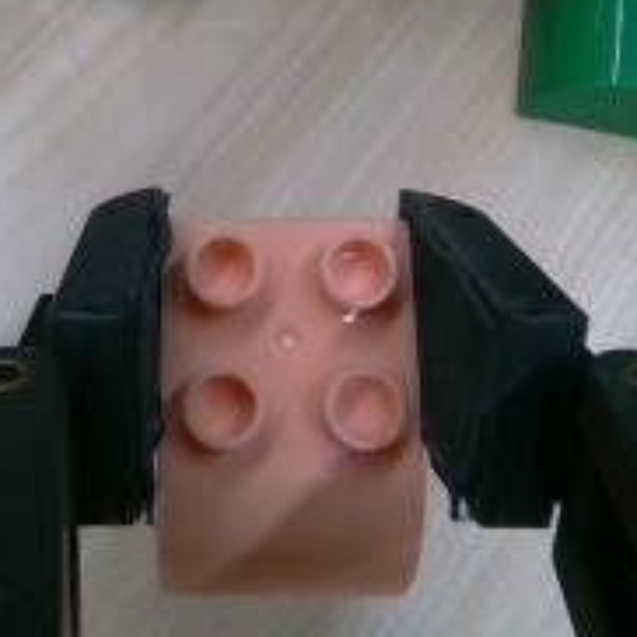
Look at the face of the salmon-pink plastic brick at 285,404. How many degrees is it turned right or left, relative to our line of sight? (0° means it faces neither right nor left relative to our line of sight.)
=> Right by 7°
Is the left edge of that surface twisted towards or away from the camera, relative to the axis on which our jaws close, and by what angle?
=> Towards by 2°
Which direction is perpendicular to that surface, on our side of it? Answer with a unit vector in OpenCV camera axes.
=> (0.16, -0.17, -0.97)
